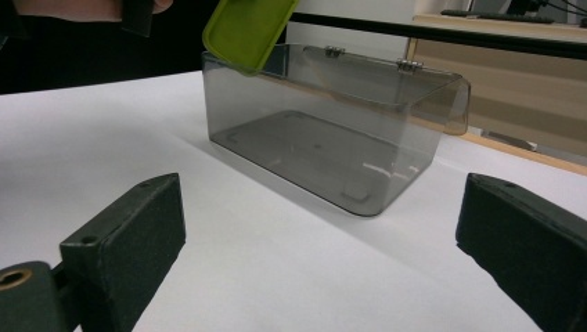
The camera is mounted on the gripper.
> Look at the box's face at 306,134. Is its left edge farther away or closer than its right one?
farther away
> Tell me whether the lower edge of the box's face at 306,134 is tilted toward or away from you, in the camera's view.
away from me
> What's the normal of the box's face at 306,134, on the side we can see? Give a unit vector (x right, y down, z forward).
[-0.62, 0.36, -0.69]
